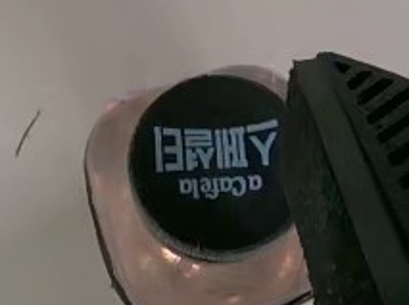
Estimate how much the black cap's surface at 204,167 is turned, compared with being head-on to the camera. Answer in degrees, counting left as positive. -2
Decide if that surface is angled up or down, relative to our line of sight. up
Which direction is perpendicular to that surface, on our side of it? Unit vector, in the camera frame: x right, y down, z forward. [0.04, -0.18, -0.98]
